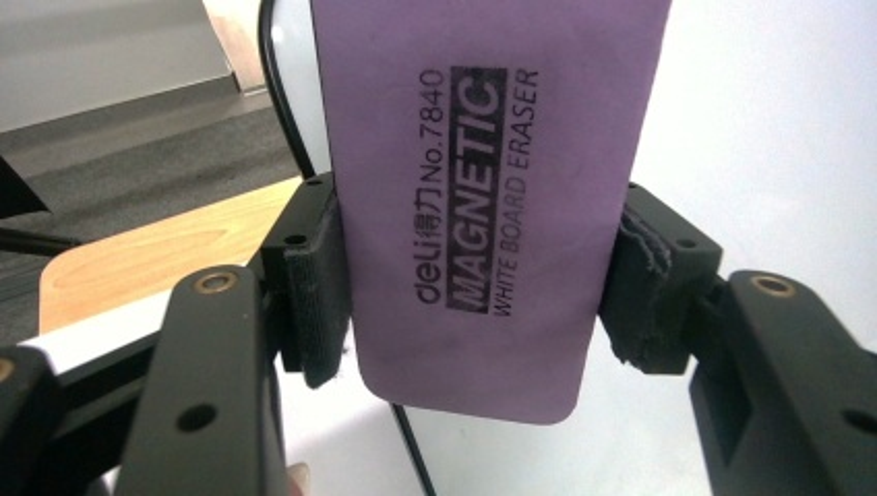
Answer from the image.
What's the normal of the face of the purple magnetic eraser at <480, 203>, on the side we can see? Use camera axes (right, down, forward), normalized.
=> [-0.14, 0.44, -0.89]
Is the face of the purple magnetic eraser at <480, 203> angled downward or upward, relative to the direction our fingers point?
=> downward
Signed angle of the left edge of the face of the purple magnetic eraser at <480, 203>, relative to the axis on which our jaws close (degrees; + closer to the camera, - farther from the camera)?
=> -8
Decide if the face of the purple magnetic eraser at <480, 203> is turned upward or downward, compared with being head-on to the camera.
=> downward
